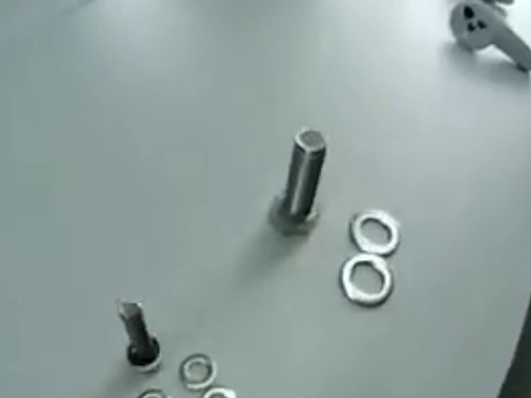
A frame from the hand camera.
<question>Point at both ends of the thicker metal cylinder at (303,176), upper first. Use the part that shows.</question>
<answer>(313,130) and (292,221)</answer>
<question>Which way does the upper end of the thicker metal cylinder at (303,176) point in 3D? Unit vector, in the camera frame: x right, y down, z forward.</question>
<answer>x=0.13, y=-0.68, z=-0.72</answer>
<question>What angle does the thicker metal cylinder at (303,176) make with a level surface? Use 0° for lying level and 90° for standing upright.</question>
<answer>87°</answer>
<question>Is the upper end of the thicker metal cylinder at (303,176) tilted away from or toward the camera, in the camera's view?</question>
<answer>toward</answer>
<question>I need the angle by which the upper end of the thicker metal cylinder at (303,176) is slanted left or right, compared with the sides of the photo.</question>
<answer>13° right</answer>
